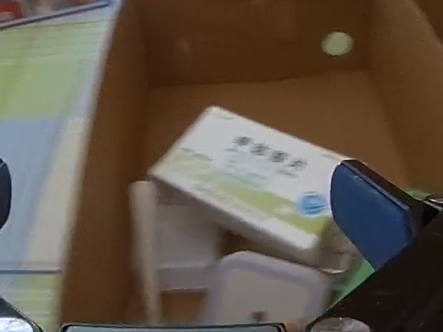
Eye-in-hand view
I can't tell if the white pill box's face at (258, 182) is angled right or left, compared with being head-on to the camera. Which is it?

left

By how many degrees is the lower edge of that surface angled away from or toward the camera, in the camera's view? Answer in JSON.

{"direction": "toward", "degrees": 38}

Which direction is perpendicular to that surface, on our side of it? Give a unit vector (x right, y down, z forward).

(-0.16, -0.64, -0.75)

